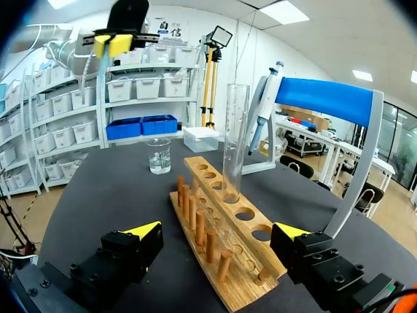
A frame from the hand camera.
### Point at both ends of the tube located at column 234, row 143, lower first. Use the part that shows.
column 229, row 202 and column 238, row 84

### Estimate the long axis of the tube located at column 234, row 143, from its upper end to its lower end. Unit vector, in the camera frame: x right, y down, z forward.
(0.00, 0.92, 0.40)

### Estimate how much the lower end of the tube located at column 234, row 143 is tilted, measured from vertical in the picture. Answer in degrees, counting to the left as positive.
4

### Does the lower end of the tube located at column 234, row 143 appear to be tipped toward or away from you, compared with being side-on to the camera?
Away from me

